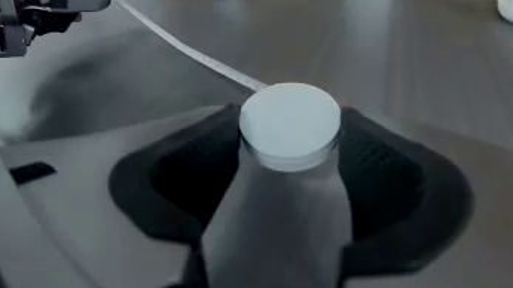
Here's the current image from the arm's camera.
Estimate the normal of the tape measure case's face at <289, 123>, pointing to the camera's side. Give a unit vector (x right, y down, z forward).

x=-0.15, y=-0.25, z=-0.96

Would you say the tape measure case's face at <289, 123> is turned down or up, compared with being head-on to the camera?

Up

